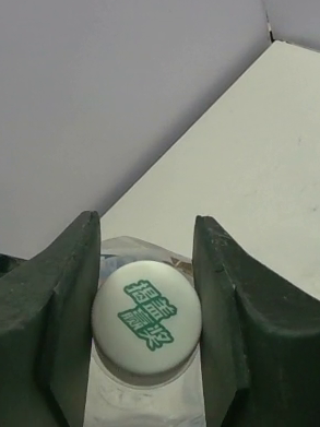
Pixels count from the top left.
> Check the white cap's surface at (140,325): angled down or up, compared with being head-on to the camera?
Up
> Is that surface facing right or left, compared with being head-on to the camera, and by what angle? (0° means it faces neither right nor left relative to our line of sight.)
Left by 4°
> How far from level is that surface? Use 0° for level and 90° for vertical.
19°
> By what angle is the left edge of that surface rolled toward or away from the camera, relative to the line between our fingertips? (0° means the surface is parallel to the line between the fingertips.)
Away from the camera by 2°
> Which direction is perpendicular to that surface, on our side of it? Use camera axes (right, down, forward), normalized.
x=-0.03, y=-0.50, z=-0.87
